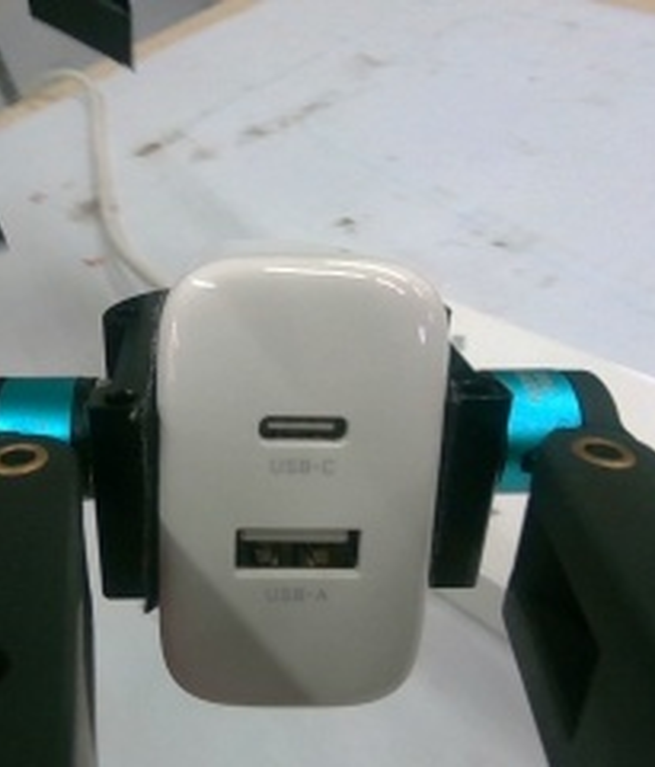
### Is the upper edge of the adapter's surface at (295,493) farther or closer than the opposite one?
closer

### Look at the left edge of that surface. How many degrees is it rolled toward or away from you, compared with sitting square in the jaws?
3 degrees away

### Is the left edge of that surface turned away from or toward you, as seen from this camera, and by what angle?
4 degrees toward

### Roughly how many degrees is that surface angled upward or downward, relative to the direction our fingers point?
7 degrees up

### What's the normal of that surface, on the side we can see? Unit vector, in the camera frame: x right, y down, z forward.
(0.12, 0.18, -0.98)

